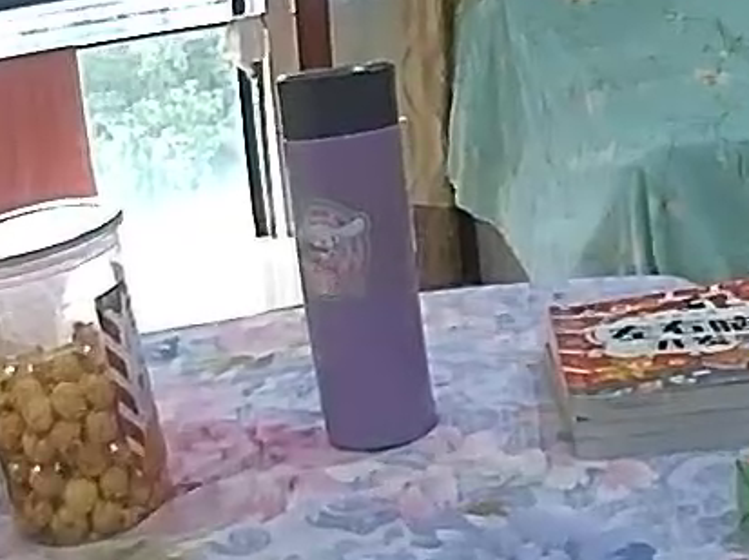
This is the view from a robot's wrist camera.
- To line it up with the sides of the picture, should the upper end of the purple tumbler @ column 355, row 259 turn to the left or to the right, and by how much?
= turn it 9° right
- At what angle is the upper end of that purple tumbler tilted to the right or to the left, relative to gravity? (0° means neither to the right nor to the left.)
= 1° left
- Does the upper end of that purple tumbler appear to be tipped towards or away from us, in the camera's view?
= towards
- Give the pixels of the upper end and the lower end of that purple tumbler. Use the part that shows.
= column 331, row 68 and column 388, row 449
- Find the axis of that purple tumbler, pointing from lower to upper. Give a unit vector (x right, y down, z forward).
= (-0.16, -0.97, -0.19)
